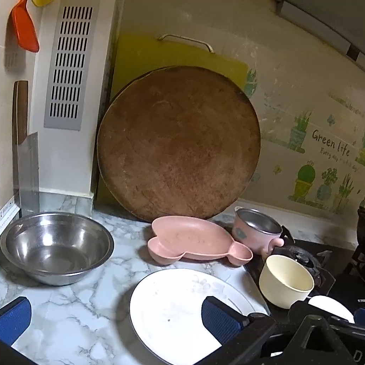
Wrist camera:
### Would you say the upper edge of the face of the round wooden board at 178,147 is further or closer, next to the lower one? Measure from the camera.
Closer

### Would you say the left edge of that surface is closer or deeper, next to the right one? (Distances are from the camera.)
Closer

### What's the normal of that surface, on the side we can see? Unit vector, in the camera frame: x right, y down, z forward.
[0.28, 0.40, -0.87]

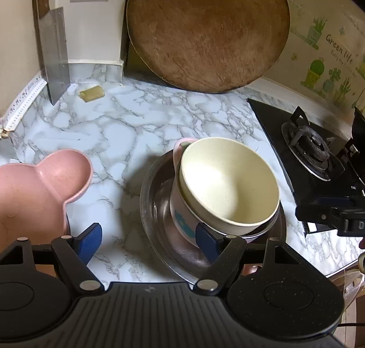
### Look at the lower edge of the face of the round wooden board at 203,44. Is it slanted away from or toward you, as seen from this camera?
Away

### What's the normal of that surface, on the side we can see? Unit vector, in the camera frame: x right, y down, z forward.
[0.19, 0.84, -0.52]

